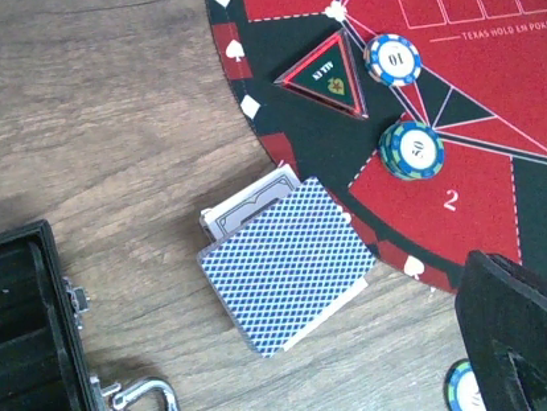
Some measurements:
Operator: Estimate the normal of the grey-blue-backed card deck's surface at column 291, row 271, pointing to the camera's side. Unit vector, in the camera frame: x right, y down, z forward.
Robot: [0.27, -0.09, -0.96]
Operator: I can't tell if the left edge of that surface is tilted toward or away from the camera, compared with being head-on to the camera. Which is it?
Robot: toward the camera
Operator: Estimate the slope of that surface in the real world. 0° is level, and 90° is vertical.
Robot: 2°
